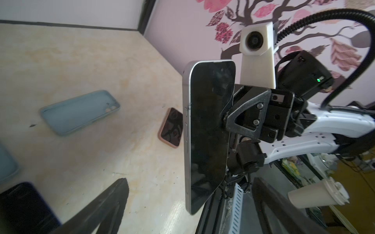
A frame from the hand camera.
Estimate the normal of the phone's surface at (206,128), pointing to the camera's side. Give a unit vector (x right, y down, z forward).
(0.67, 0.28, -0.68)
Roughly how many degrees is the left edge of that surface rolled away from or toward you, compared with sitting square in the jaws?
43 degrees toward me.
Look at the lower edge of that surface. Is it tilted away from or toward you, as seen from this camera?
Away from me.
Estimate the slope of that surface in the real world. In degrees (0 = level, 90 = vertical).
51 degrees.
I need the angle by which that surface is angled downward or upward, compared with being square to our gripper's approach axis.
6 degrees upward.
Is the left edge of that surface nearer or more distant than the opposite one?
Nearer.
